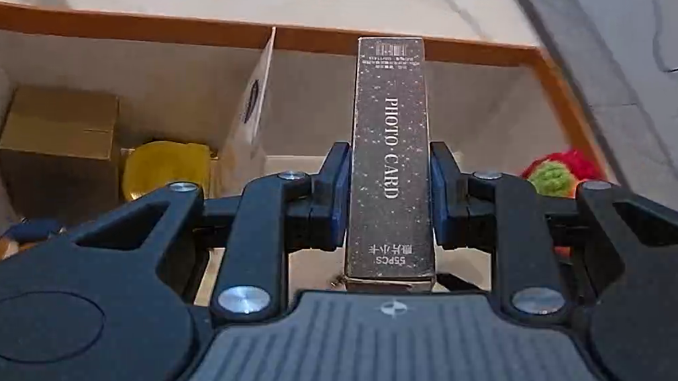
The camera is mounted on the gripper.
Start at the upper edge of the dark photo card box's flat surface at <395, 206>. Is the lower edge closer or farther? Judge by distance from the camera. closer
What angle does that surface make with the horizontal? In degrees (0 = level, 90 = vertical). 23 degrees
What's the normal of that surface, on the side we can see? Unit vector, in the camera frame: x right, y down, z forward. [-0.12, -0.56, -0.82]
